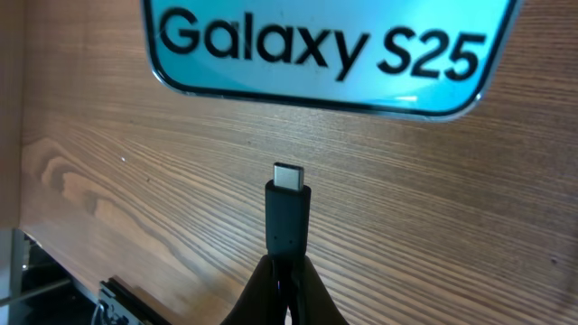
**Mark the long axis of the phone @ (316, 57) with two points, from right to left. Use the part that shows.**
(500, 73) and (146, 44)

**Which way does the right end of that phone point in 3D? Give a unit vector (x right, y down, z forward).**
x=0.99, y=0.11, z=-0.08

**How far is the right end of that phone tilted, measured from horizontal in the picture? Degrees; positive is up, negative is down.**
-5

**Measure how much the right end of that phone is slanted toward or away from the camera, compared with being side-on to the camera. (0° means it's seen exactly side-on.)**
2° toward the camera.

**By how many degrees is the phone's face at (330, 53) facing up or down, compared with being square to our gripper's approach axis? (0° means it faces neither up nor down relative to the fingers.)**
0°.

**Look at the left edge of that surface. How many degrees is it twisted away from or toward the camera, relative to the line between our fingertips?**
7° away from the camera.

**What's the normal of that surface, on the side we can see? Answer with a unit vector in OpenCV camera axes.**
x=-0.12, y=0.42, z=-0.90

